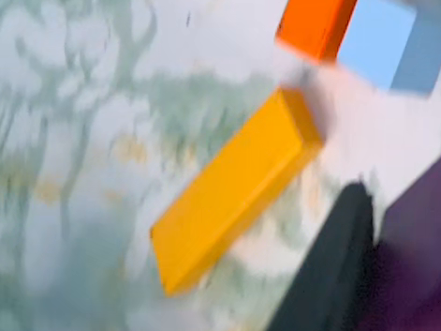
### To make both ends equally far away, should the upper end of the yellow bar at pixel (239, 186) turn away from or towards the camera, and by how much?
Turn it 36 degrees away from the camera

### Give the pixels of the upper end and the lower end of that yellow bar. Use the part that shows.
(311, 103) and (156, 282)

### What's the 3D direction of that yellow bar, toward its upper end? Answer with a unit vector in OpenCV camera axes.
[0.57, -0.59, -0.57]

